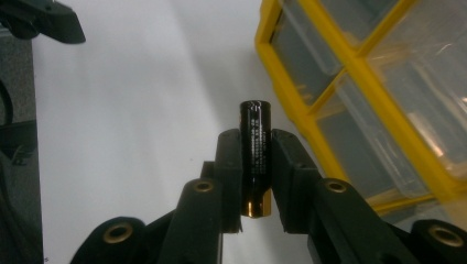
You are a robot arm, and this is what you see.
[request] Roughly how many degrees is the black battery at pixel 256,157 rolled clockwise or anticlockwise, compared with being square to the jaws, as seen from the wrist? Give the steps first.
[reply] Ends: upper 256,100; lower 256,217
Axis, lower to upper (right, down, forward): x=-0.01, y=-1.00, z=0.00
Fingers: x=-0.01, y=-0.29, z=0.96
Result: 1 degree anticlockwise.
